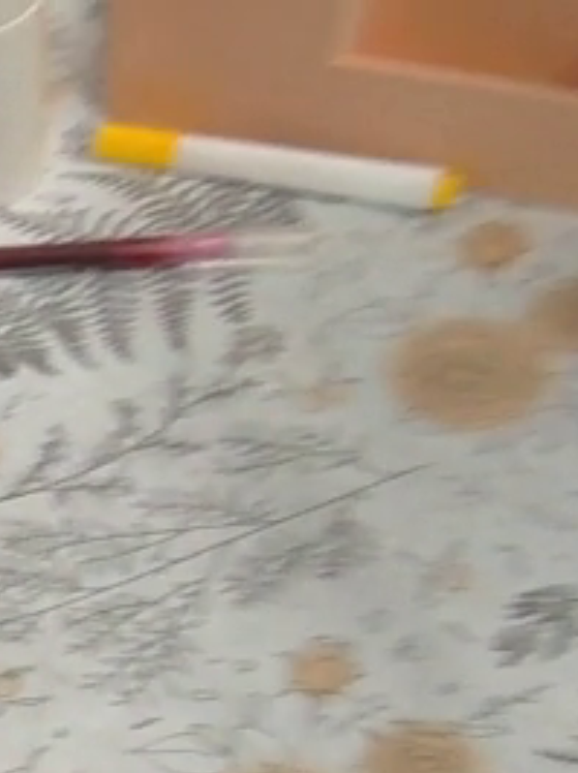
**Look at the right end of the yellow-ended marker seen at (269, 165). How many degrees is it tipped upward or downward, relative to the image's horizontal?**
9 deg down.

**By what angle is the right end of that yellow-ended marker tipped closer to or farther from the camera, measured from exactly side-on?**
7 deg closer.

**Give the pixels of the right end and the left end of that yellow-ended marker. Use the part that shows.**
(461, 194) and (92, 138)

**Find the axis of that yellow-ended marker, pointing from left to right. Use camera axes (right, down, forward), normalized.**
(0.96, 0.28, -0.07)

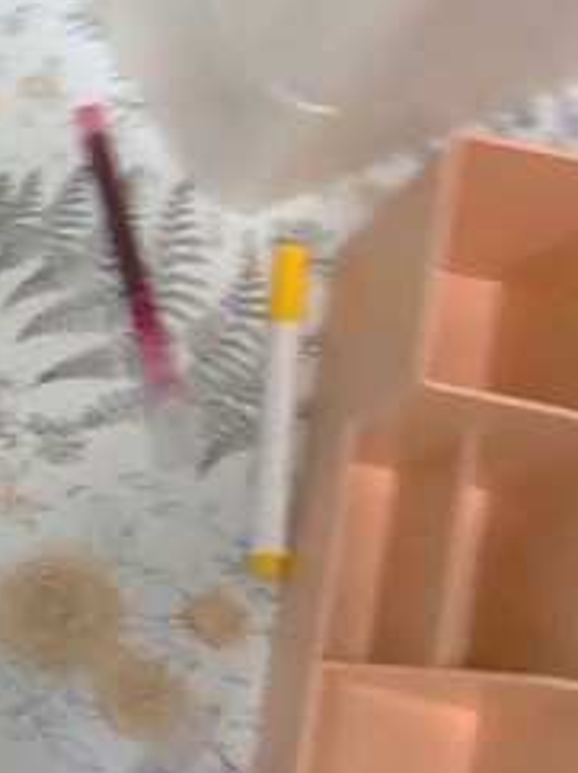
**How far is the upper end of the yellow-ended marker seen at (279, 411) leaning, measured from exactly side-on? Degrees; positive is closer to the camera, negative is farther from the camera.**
-18

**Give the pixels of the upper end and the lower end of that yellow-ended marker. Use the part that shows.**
(292, 241) and (265, 577)

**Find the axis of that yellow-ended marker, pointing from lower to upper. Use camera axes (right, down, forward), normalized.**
(0.05, -0.94, 0.33)

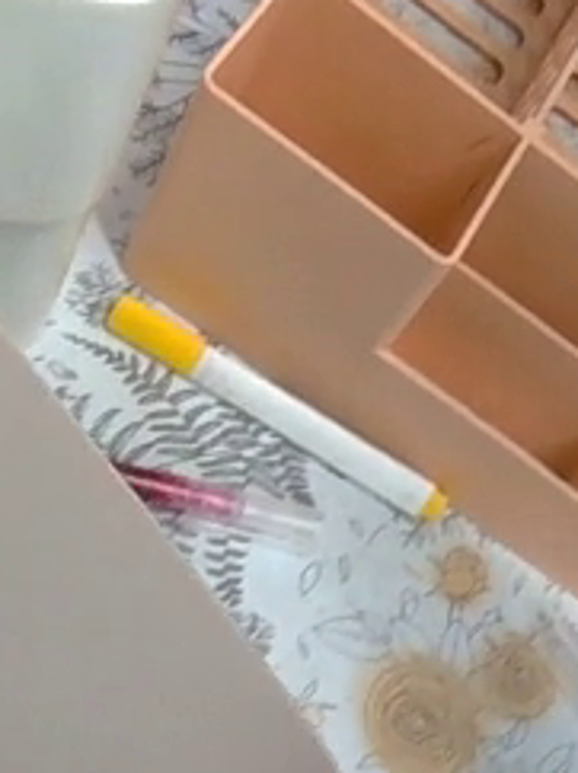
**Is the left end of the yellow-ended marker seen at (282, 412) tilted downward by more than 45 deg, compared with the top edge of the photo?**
No.

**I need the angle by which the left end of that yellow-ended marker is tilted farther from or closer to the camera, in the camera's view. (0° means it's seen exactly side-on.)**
4 deg closer.

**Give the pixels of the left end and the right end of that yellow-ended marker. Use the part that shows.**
(112, 306) and (445, 514)

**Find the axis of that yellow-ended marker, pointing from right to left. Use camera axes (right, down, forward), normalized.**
(-0.85, -0.52, -0.06)

